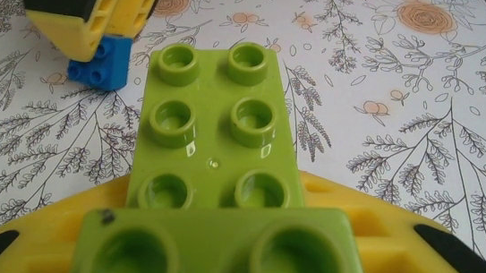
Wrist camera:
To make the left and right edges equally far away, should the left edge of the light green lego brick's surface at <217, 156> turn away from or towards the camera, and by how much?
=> 0°
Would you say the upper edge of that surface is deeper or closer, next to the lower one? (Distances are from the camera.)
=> deeper
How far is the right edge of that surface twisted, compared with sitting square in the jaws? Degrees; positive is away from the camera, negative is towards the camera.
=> 0
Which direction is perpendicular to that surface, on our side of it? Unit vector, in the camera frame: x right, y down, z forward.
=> [0.06, -0.49, -0.87]
